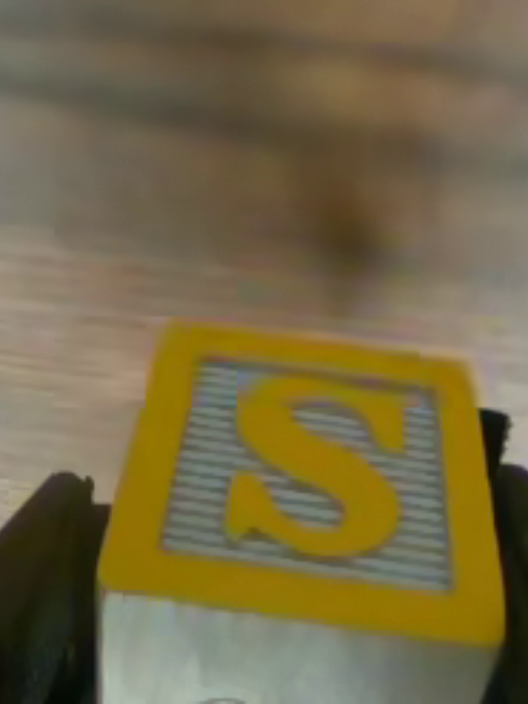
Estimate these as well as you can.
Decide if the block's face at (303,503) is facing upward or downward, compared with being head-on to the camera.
Up.

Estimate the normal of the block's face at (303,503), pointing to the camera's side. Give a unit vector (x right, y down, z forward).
[0.08, -0.70, -0.71]

